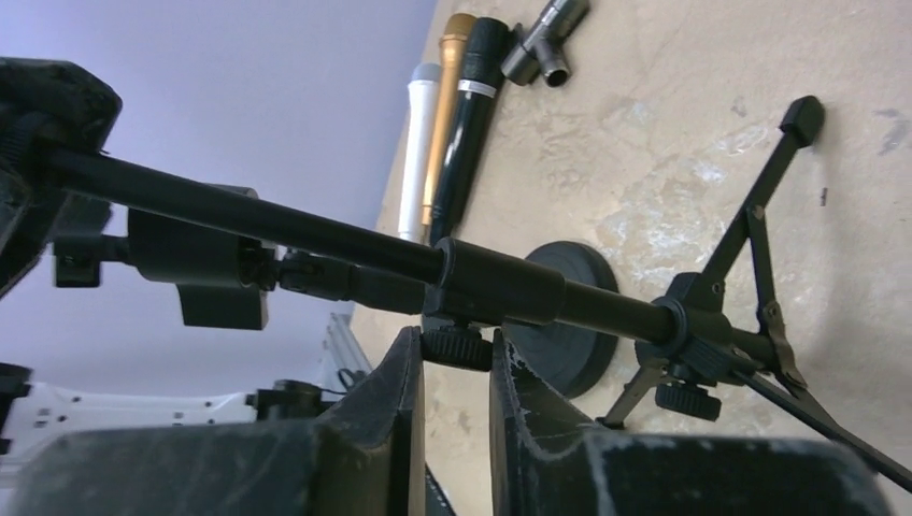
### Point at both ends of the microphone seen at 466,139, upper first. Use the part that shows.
495,19 and 440,246

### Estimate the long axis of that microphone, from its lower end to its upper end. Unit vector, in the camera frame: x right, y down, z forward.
[0.24, -0.95, -0.20]

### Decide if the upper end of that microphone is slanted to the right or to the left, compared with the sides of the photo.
Right

